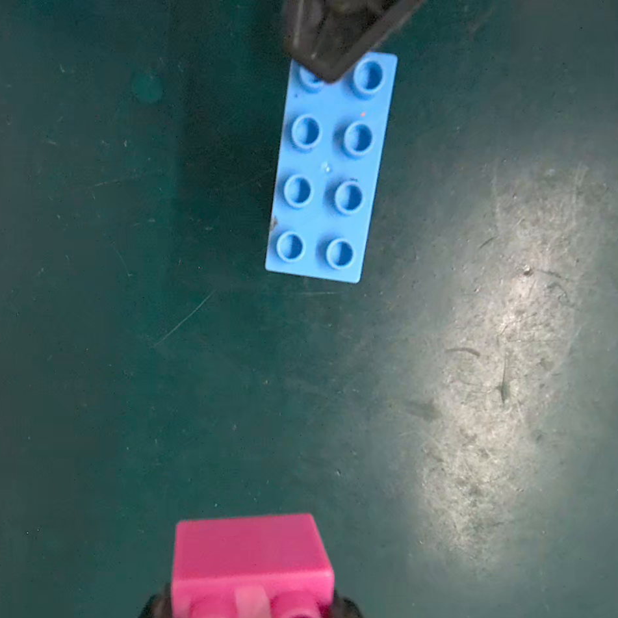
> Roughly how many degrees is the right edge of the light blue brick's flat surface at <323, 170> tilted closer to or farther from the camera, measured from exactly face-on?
closer to the camera by 1 degree
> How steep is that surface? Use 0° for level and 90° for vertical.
7 degrees
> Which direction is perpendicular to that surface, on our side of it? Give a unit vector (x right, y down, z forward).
(-0.05, 0.15, -0.99)
